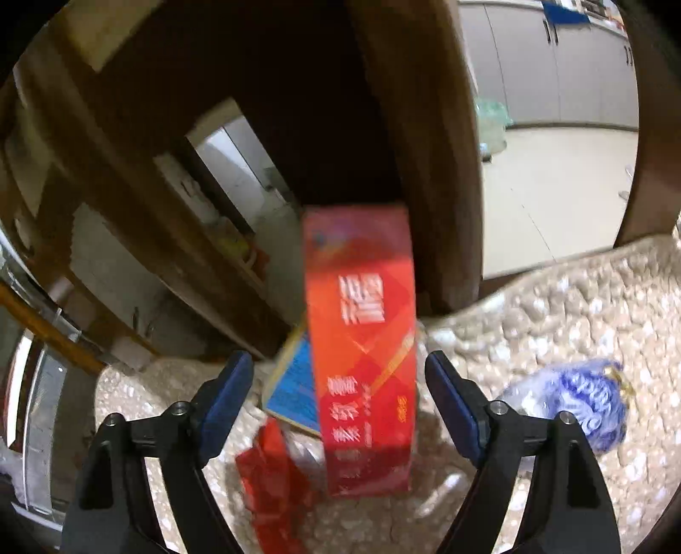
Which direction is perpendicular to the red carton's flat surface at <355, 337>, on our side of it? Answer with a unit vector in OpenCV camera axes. (-0.03, -0.03, -1.00)
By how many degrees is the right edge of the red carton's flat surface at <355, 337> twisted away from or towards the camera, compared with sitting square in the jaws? Towards by 3 deg.
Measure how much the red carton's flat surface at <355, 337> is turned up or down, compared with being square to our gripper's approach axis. Up by 16 deg.
